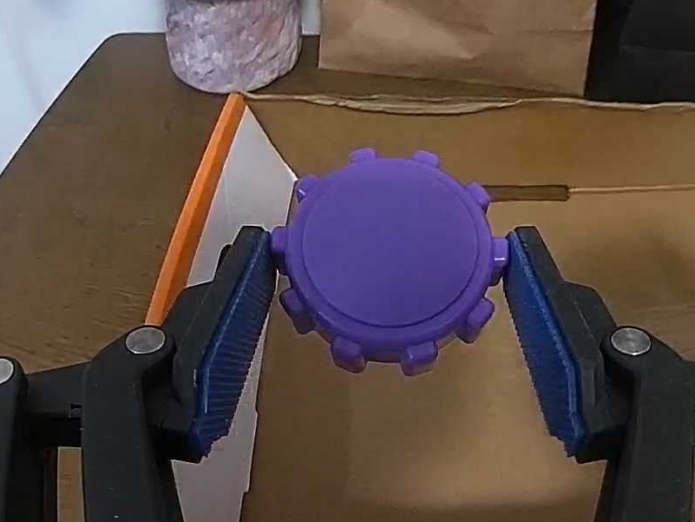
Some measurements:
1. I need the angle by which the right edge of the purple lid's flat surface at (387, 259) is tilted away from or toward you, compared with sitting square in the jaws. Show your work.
Normal (right, down, forward): (-0.09, -0.35, -0.93)
Line between the fingertips: (1.00, 0.01, -0.06)
Result: 2° toward me
